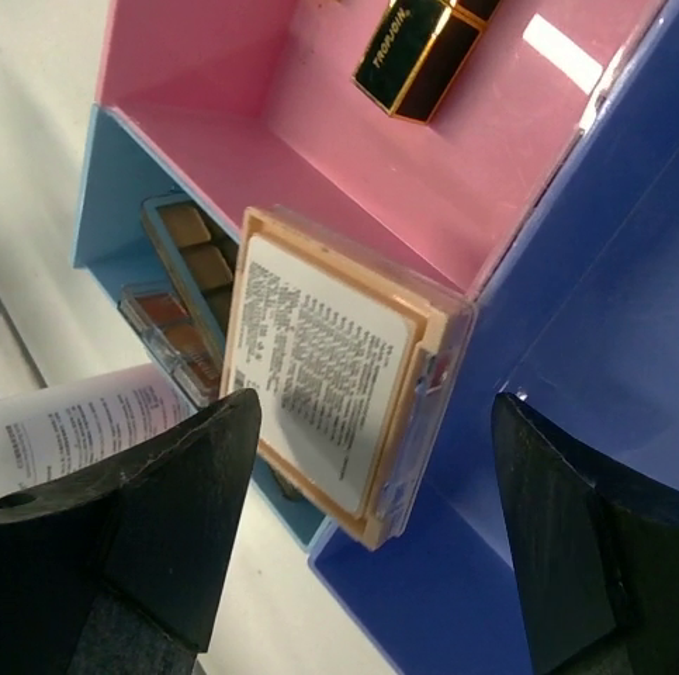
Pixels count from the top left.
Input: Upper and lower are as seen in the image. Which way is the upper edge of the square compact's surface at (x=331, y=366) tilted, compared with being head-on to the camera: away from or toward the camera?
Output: Toward
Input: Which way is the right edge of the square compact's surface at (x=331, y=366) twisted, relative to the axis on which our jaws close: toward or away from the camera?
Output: Toward
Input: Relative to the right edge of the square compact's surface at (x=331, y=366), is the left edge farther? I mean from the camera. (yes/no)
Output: Yes
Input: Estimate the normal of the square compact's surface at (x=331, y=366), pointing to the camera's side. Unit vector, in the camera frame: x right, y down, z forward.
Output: [-0.69, 0.19, -0.69]
